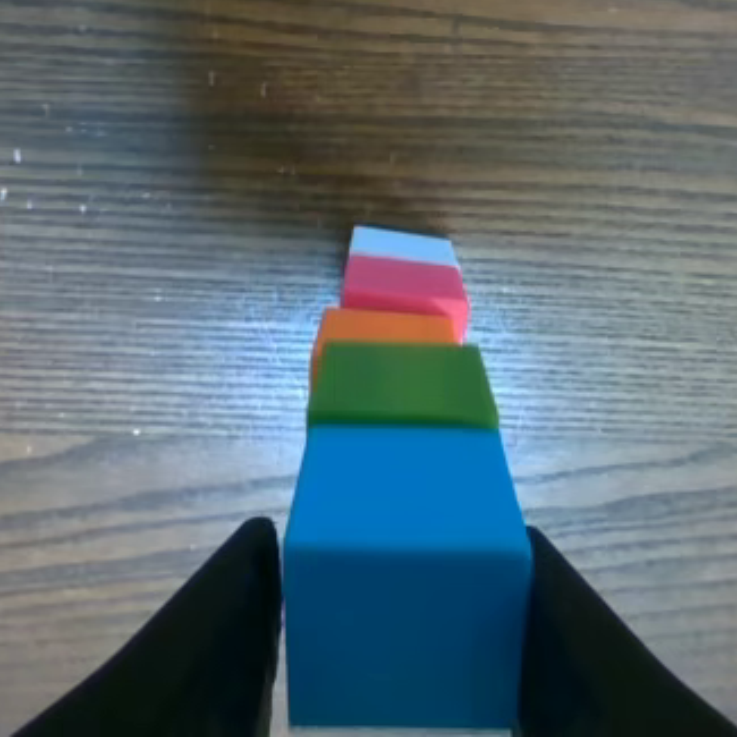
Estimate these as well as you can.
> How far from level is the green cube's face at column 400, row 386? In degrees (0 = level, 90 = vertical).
86 degrees
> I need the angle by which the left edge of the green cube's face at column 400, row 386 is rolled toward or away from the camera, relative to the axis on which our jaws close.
2 degrees toward
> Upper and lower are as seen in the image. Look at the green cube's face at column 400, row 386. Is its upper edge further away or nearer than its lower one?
further away
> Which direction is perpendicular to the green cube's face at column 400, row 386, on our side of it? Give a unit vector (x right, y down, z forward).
[0.04, -0.90, -0.44]
